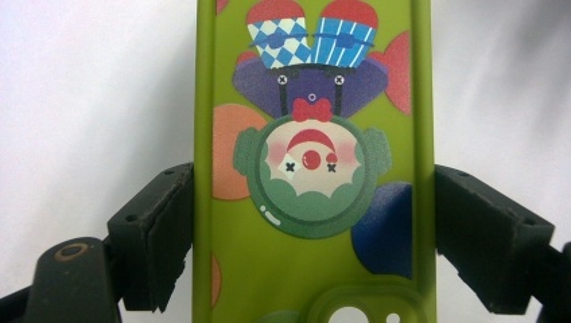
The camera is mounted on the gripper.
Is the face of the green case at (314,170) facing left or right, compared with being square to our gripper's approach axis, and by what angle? 1 degree left
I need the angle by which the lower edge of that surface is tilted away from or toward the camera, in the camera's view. 0 degrees
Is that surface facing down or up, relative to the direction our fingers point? up
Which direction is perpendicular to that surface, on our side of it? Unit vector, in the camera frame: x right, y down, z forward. x=-0.01, y=-0.04, z=-1.00
